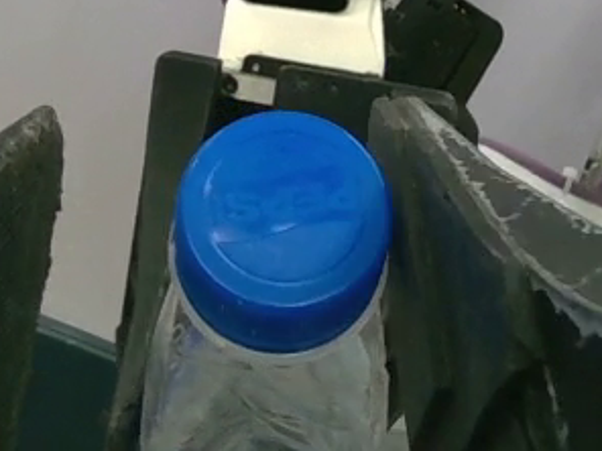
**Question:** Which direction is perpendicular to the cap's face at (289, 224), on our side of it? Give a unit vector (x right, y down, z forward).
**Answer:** (0.00, -0.48, -0.88)

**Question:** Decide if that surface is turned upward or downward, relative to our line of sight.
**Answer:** Upward.

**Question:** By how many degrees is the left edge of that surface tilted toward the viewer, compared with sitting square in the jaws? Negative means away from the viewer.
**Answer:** -2

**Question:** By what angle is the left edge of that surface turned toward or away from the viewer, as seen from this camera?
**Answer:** Away from the viewer by 1°.

